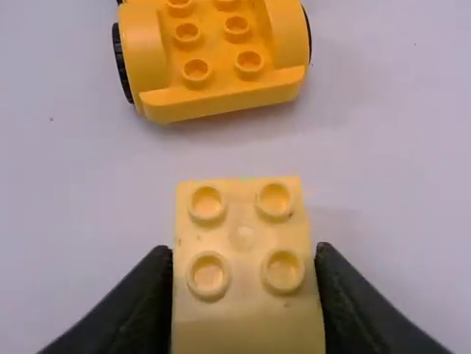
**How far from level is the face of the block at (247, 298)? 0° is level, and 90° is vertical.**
4 degrees

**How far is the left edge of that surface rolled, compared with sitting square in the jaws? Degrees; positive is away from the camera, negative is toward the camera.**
-2

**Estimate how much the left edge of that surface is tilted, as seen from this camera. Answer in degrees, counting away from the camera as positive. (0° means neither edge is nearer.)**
-2

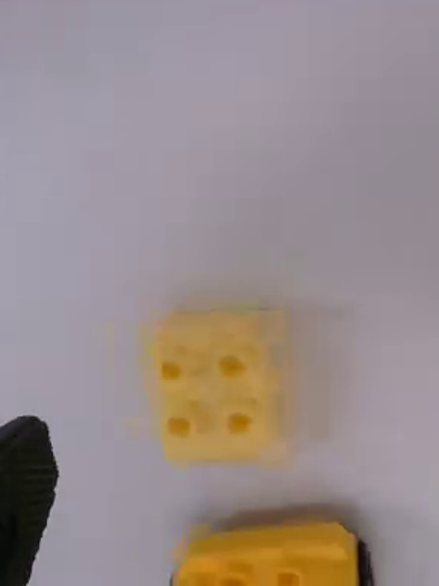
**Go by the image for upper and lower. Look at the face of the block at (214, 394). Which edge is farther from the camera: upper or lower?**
Lower

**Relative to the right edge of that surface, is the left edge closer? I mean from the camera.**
No

